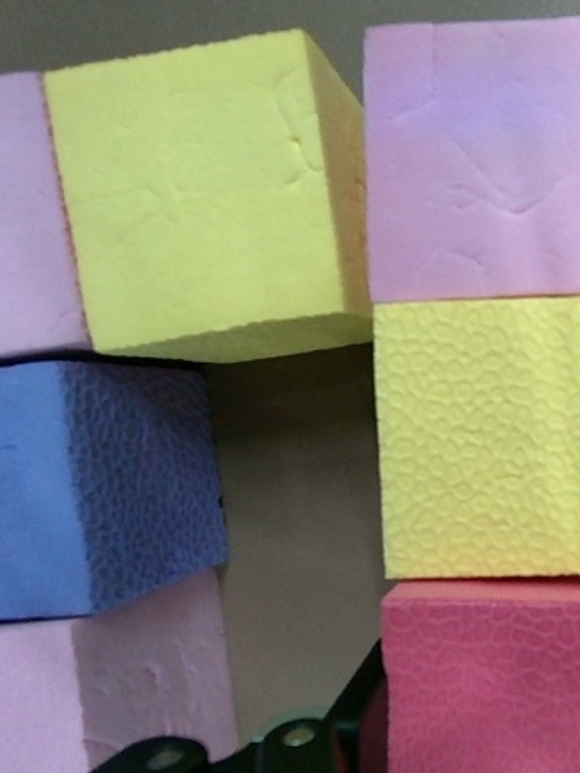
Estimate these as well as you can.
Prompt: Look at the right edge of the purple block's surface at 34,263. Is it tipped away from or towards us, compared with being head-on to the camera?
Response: Towards us.

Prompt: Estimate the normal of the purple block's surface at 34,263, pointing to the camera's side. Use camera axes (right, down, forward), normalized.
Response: [-0.37, -0.03, -0.93]

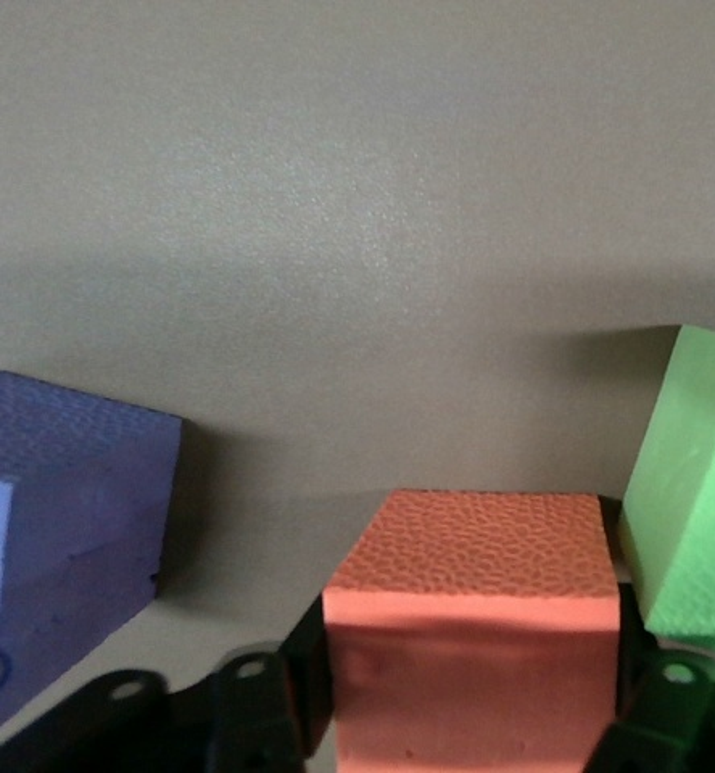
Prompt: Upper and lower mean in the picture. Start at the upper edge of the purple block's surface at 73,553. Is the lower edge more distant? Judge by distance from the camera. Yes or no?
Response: Yes.

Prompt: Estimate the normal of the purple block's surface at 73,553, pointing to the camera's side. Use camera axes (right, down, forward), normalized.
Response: [0.94, 0.25, -0.24]

